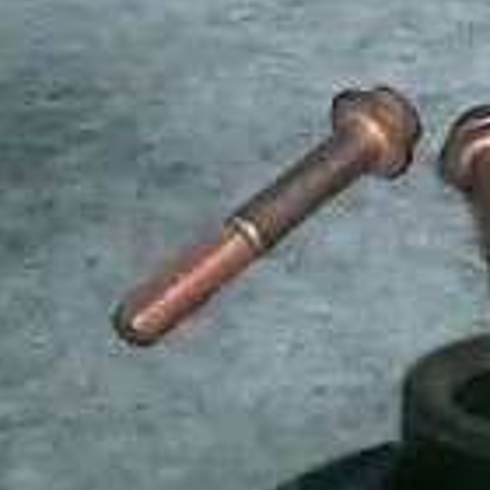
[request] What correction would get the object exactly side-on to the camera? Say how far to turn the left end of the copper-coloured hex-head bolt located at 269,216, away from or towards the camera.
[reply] Turn it 28 deg away from the camera
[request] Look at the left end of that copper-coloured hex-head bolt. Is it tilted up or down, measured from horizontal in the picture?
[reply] Down
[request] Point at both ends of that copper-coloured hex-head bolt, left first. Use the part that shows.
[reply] 120,334 and 412,103
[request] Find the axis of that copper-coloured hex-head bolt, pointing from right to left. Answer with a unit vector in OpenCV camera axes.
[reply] (-0.69, 0.57, -0.44)
